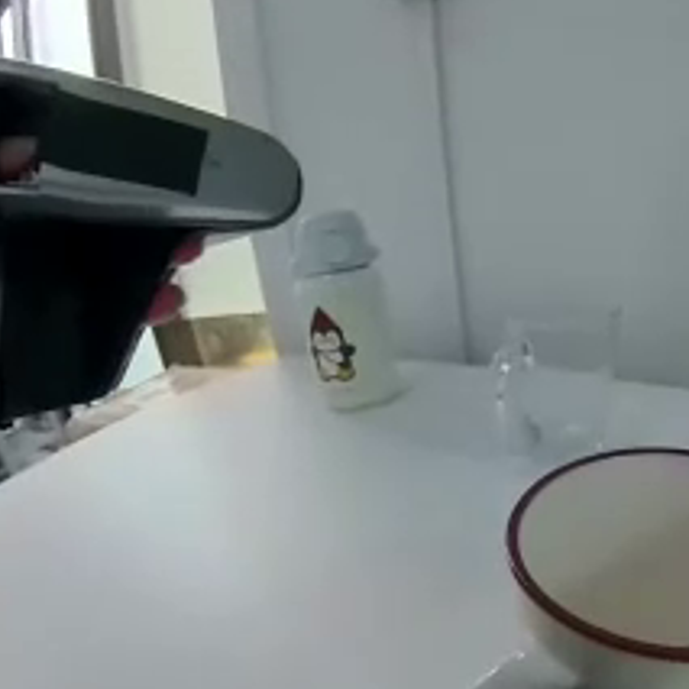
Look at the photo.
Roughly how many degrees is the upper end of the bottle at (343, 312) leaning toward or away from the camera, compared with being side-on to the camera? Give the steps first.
Ends: upper (321, 214); lower (365, 406)
Axis, lower to upper (right, down, forward): x=-0.23, y=-0.97, z=-0.10
Result: toward by 2°
